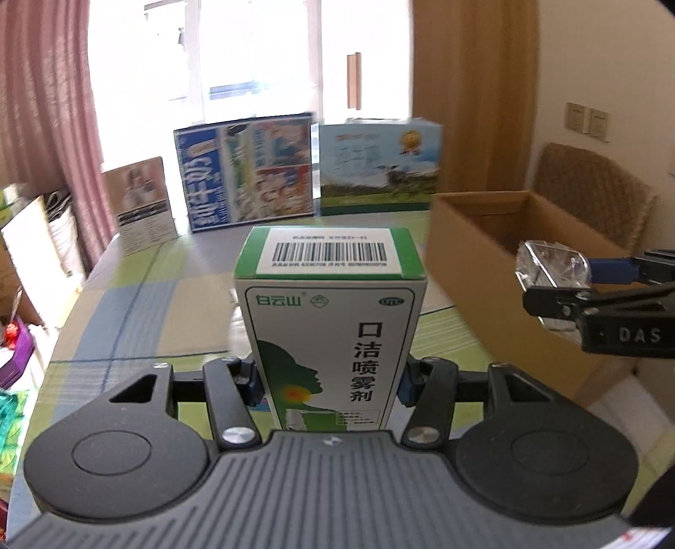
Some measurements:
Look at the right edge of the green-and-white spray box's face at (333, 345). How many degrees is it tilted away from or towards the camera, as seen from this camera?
0 degrees
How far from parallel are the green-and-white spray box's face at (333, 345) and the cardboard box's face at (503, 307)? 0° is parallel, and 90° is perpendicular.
77 degrees
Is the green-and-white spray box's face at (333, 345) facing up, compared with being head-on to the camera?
No
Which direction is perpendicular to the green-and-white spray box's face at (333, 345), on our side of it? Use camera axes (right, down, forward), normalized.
[0.01, 0.58, -0.82]
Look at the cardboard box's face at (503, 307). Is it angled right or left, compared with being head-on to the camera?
Left
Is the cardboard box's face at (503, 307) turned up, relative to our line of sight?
No
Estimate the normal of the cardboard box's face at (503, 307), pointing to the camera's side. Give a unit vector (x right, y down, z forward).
[-0.97, 0.17, -0.16]
